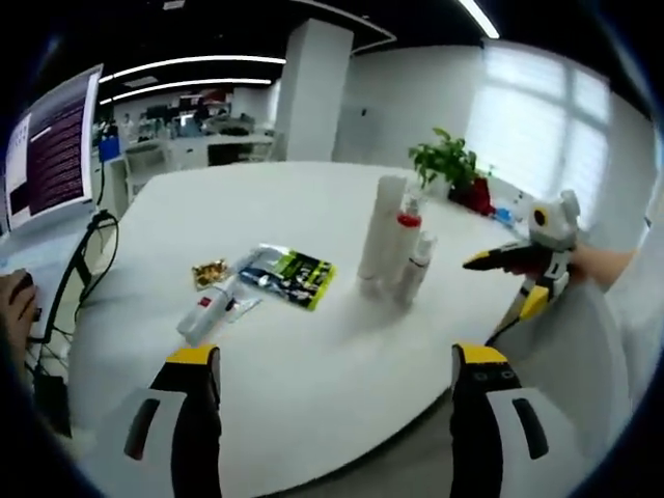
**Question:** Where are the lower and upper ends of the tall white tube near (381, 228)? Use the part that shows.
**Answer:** (366, 280) and (394, 175)

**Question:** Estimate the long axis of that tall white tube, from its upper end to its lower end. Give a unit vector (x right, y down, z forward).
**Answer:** [-0.15, 0.86, 0.49]

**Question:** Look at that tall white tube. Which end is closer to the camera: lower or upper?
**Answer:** the upper end

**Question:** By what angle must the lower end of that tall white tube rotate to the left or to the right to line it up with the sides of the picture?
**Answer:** turn it 15° to the right

